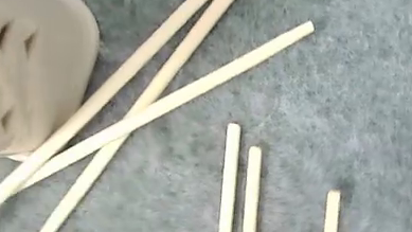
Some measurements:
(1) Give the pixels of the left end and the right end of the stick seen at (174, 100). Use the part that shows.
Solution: (20, 183) and (313, 26)
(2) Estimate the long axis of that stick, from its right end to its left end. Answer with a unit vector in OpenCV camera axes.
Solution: (-0.87, 0.49, 0.08)
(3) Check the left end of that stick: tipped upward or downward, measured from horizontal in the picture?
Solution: down
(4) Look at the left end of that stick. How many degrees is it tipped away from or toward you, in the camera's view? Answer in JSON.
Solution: {"direction": "away", "degrees": 7}
